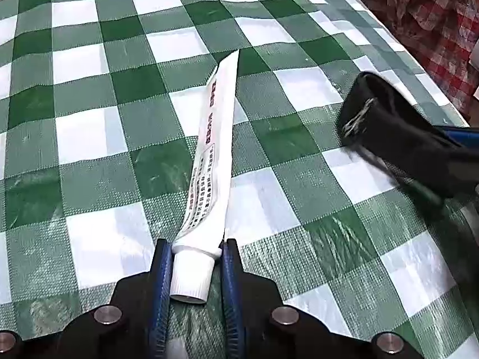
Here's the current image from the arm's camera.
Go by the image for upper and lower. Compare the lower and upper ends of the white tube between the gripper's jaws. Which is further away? Upper.
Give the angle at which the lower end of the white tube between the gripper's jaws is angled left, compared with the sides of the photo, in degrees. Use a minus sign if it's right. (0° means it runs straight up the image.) 8
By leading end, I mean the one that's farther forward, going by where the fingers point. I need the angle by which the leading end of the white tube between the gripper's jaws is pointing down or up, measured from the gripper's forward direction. Up by 34°.
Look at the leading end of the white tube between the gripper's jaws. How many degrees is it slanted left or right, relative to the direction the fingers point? Right by 9°.
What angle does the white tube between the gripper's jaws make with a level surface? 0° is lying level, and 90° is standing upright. 6°.
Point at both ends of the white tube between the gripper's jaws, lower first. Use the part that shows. x=190, y=303 and x=226, y=49
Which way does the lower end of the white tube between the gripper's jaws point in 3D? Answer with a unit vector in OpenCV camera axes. [-0.06, 0.79, -0.62]
